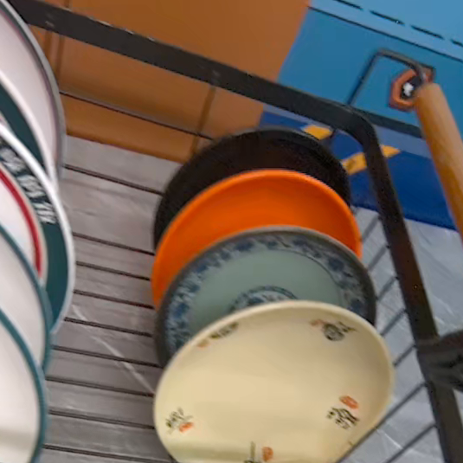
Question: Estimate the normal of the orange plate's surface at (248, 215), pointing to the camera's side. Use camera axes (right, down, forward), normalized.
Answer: [0.16, 0.43, -0.89]

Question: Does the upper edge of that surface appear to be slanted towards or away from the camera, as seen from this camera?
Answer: towards

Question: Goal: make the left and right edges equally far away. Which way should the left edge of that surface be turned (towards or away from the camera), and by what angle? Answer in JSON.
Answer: {"turn": "away", "degrees": 11}

